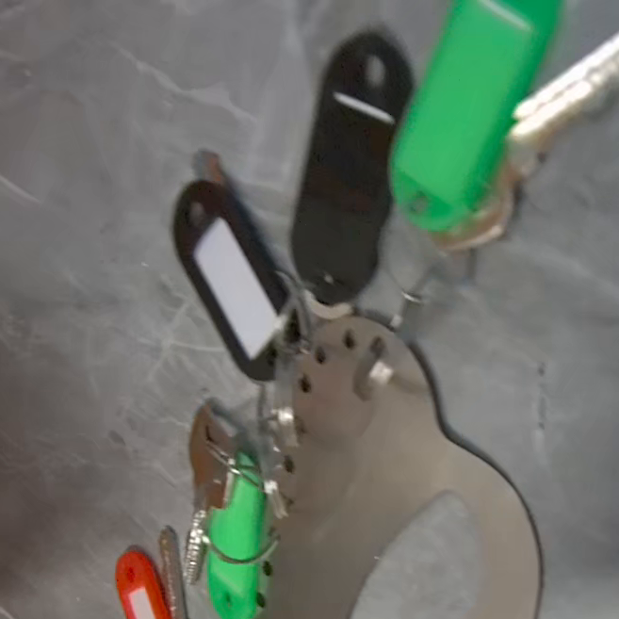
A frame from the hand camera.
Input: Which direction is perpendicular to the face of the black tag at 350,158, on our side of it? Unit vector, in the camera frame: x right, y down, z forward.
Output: x=-0.68, y=-0.08, z=-0.73
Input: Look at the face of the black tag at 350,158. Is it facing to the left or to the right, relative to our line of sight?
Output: to the left
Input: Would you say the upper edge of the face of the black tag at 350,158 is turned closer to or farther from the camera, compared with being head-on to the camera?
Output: farther from the camera
